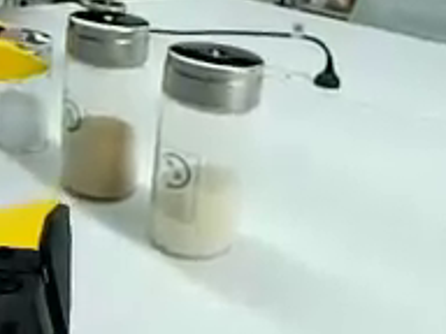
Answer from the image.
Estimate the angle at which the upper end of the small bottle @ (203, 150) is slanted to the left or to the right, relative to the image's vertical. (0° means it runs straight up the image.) 8° to the right
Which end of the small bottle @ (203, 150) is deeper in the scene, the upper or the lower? The lower end
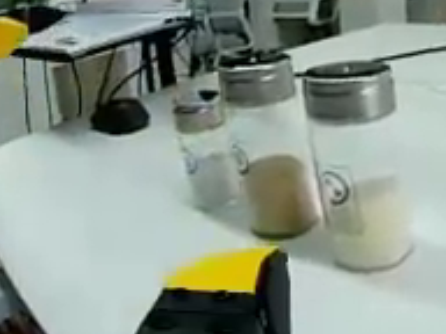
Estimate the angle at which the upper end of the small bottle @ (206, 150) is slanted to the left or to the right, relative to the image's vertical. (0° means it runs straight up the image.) 15° to the left
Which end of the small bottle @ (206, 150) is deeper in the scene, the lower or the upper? The lower end
